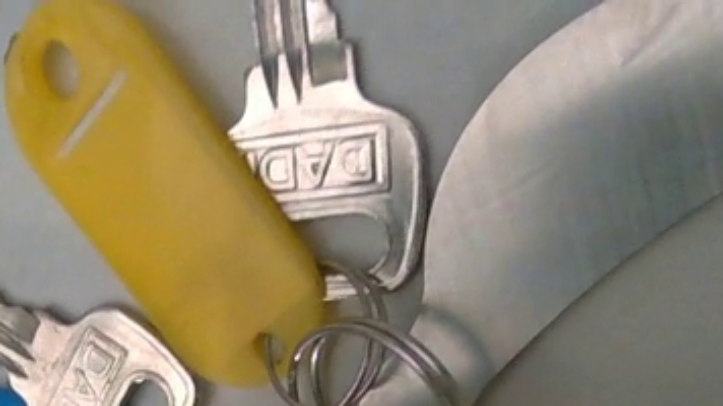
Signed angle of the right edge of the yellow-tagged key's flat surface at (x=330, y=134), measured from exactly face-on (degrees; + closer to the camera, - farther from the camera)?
14

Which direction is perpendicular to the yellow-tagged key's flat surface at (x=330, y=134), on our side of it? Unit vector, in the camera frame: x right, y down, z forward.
(-0.20, 0.02, -0.98)

